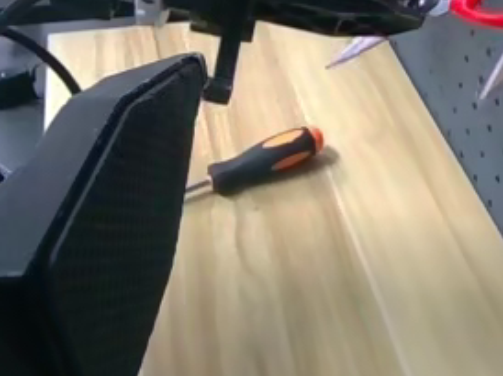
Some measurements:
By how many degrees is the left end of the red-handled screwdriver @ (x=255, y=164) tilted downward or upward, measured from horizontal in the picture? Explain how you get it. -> Ends: left (x=186, y=194); right (x=322, y=134)
Result: 24° down
